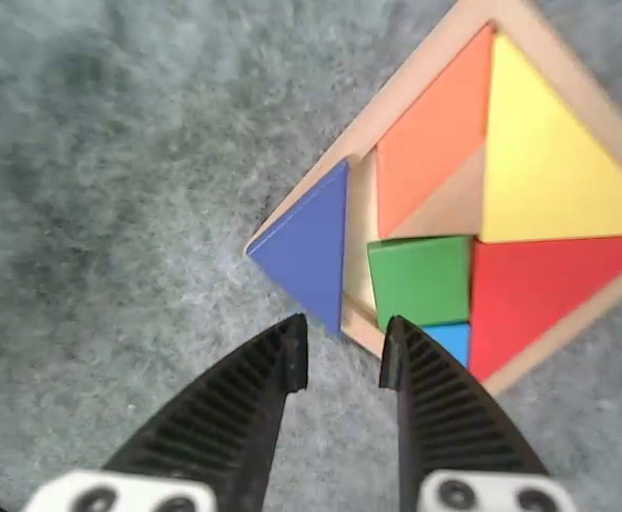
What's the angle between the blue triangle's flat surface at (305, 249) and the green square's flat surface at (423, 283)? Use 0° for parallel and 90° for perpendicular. 2 degrees.
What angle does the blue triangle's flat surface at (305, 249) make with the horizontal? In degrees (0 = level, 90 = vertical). 4 degrees.
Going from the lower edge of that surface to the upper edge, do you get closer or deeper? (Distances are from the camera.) Closer.
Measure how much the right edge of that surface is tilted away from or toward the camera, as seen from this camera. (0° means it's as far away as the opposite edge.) 6 degrees toward the camera.
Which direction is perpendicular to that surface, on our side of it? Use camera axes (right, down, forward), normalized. x=-0.08, y=0.46, z=-0.88
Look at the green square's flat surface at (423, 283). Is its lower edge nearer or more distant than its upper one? More distant.
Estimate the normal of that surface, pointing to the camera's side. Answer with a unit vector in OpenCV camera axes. x=-0.08, y=0.42, z=-0.90
